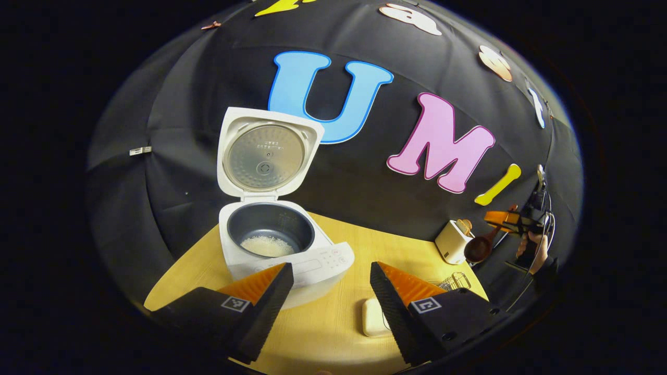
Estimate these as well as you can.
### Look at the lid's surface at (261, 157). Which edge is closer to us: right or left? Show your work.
Normal (right, down, forward): (0.53, 0.59, -0.61)
Result: Left

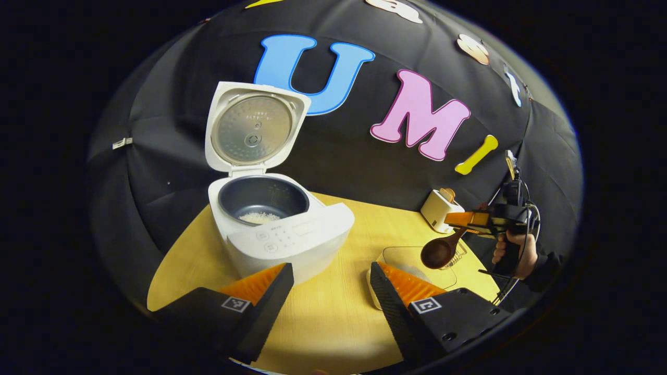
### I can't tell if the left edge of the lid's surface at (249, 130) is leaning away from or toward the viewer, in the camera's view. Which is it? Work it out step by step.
Normal (right, down, forward): (0.66, 0.59, -0.47)
Result: Toward

